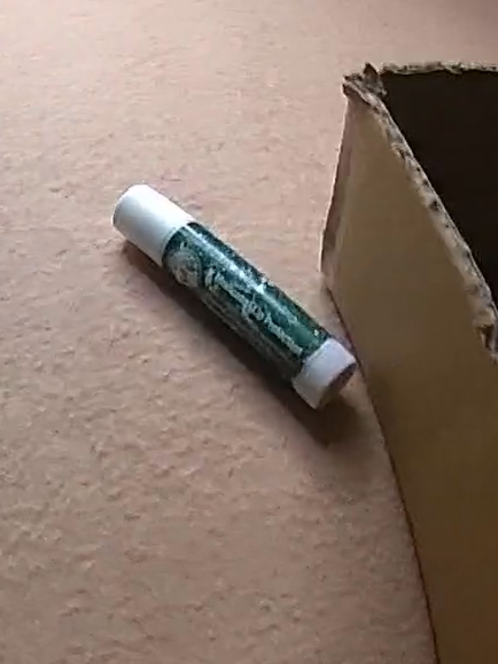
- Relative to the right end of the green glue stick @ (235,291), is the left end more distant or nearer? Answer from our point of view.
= more distant
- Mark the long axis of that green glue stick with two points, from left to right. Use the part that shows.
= (118,198) and (343,393)
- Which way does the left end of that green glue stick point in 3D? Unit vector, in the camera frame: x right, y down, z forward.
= [-0.71, -0.63, 0.32]
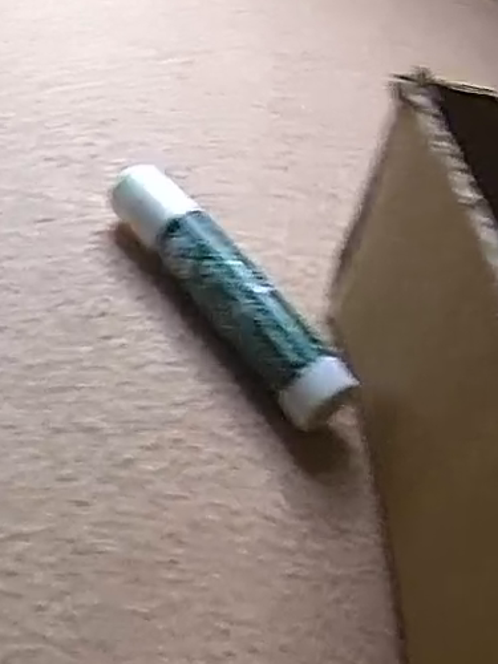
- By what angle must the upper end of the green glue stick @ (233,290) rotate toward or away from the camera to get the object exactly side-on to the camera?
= turn it 25° toward the camera
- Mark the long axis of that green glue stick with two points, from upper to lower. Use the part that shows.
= (121,176) and (334,413)
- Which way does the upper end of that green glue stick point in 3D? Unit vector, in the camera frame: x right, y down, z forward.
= [-0.62, -0.70, 0.36]
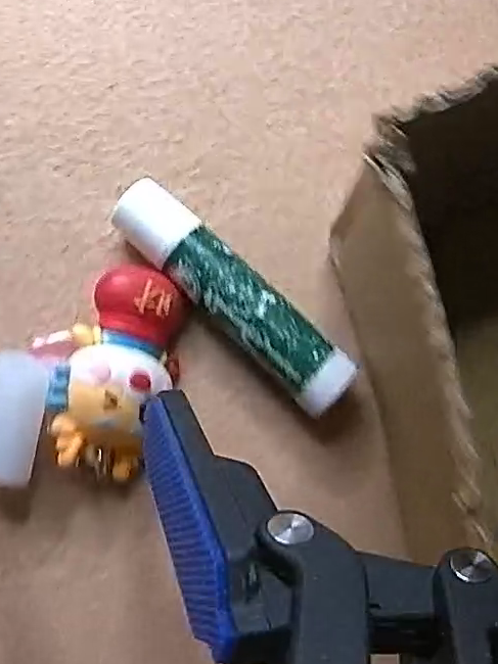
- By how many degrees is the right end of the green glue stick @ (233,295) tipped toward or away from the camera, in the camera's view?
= 8° toward
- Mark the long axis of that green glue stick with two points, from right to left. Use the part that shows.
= (337,400) and (124,192)
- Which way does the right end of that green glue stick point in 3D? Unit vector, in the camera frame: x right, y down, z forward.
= [0.71, 0.70, -0.07]
